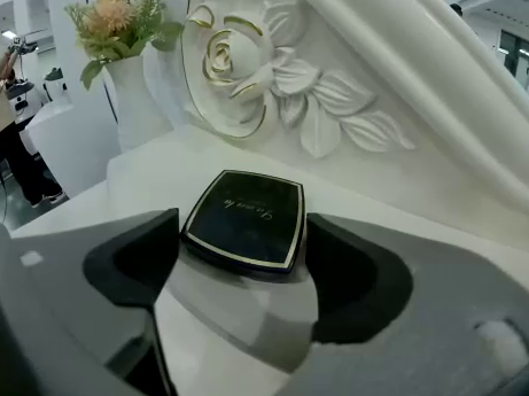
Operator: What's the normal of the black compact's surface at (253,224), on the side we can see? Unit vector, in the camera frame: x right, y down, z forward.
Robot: x=0.00, y=-0.63, z=-0.77
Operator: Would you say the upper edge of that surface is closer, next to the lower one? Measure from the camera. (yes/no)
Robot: no
